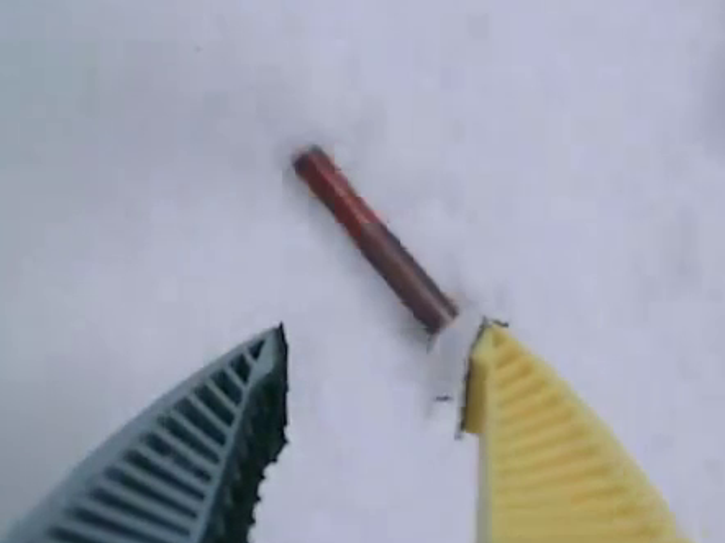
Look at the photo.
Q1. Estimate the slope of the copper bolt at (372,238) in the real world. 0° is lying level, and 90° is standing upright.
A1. 1°

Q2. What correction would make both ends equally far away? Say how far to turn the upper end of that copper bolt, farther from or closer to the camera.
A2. turn it farther from the camera by 2°

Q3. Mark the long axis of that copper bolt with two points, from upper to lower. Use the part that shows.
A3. (299,152) and (446,325)

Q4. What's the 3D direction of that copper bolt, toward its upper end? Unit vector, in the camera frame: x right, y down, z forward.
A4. (-0.65, -0.76, -0.05)

